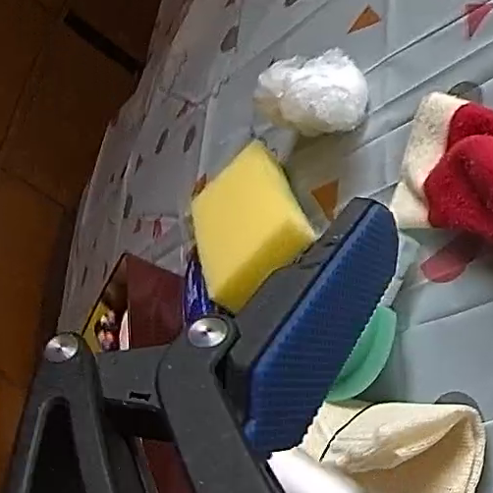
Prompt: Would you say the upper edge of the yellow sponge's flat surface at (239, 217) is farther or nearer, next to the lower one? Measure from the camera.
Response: farther

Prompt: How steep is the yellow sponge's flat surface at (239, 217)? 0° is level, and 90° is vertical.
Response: 14°

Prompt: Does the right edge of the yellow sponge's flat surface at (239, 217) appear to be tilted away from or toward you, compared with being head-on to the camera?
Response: toward me

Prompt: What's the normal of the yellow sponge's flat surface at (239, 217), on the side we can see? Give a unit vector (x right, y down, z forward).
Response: [-0.70, -0.50, -0.50]

